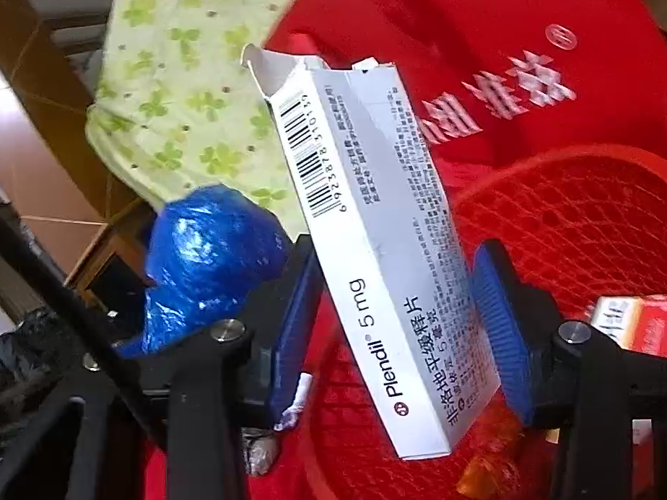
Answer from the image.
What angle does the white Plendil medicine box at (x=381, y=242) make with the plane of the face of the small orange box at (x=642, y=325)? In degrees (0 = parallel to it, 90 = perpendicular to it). 37°
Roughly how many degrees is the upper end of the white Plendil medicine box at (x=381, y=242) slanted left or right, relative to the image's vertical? 19° left
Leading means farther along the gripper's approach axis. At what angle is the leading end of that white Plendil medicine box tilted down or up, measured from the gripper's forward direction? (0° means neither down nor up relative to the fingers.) 54° up
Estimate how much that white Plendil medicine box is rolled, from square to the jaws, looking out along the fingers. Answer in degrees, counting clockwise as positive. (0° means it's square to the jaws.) -22
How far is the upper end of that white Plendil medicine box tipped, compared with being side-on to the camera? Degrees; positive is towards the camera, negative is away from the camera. -8
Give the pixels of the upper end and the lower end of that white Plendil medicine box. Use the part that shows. (x=312, y=25) and (x=456, y=452)
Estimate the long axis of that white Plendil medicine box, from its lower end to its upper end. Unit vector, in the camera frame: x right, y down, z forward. x=-0.29, y=-0.95, z=0.12
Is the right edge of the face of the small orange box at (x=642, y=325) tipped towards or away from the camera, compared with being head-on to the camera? towards
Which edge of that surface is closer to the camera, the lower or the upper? lower
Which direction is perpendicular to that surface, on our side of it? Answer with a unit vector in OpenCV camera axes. x=-0.67, y=-0.50, z=-0.55
